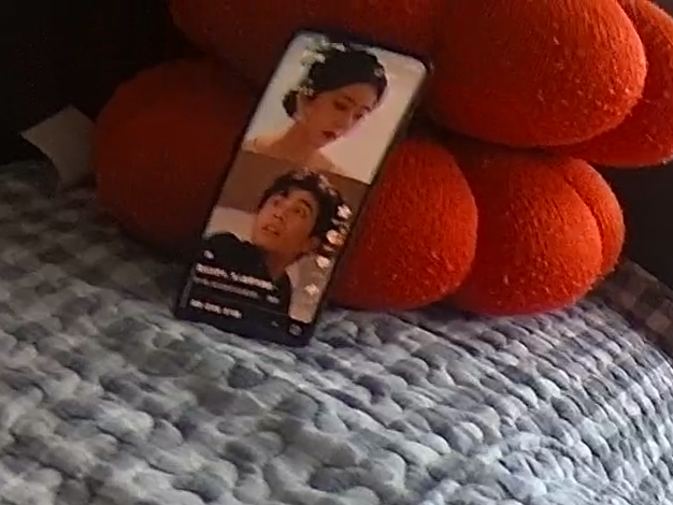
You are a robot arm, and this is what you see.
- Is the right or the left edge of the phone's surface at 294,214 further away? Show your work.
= Normal (right, down, forward): (-0.10, -0.02, -0.99)
Result: The left edge
